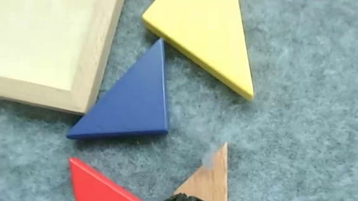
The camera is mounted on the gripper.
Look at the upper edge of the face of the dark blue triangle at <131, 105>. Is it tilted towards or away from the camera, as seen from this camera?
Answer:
away
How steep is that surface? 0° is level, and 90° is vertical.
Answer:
1 degree
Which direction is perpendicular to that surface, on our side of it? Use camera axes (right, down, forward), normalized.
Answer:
(-0.06, -0.31, -0.95)
